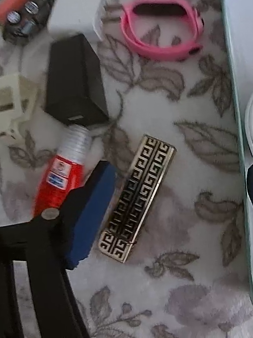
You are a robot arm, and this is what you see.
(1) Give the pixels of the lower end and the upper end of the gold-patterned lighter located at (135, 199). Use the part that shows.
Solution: (110, 258) and (160, 140)
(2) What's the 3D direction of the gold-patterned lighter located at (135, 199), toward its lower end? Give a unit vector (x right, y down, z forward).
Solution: x=-0.39, y=0.92, z=0.05
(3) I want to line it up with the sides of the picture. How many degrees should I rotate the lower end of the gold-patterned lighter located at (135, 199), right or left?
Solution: Turn it right by 23 deg
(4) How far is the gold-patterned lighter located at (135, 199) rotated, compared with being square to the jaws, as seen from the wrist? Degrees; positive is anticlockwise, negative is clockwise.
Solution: -25
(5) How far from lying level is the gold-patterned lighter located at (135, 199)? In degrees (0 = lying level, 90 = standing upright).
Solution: 0 deg
